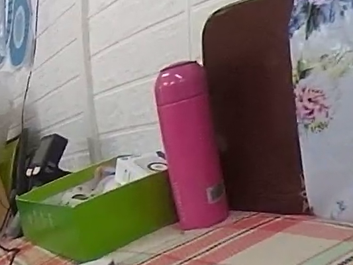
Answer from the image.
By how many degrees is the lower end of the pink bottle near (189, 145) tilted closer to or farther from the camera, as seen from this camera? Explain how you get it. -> Ends: lower (204, 227); upper (179, 62)
Axis, upper to lower (right, down, forward): [0.21, 0.97, 0.09]
Result: 7 degrees farther
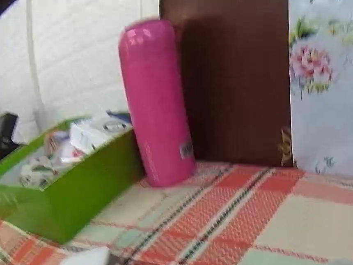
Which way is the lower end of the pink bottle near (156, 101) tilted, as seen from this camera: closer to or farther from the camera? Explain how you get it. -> Ends: lower (173, 184); upper (148, 19)
Axis, upper to lower (right, down, forward): [0.20, 0.93, 0.31]
Result: Farther
